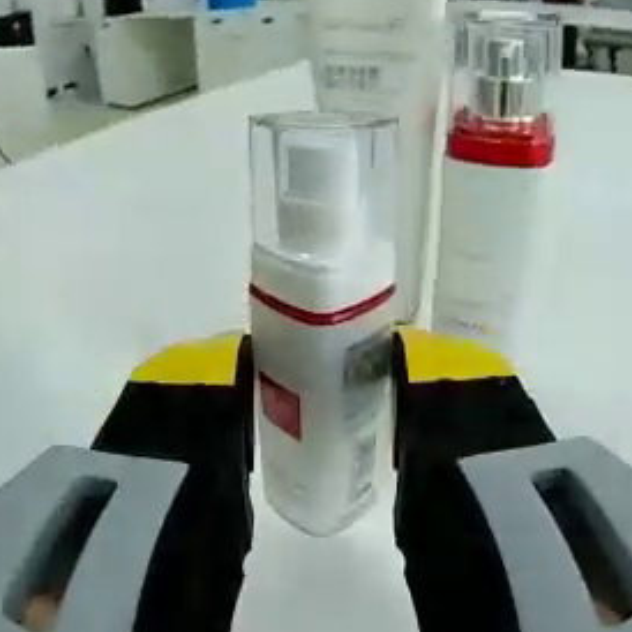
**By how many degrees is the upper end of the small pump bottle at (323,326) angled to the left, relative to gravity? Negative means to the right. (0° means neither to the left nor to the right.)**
-3

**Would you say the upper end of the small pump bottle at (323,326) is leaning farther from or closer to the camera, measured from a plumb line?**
farther

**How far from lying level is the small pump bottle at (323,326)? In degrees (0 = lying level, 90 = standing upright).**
77 degrees

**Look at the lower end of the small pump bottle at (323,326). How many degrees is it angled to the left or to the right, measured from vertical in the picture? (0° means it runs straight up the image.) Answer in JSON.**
{"direction": "none", "degrees": 0}

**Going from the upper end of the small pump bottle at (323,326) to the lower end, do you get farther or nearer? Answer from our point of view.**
farther

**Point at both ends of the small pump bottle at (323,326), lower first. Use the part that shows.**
(321,534) and (324,114)

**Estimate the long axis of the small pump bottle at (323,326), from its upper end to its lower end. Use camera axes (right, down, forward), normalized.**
[0.00, 0.89, 0.45]

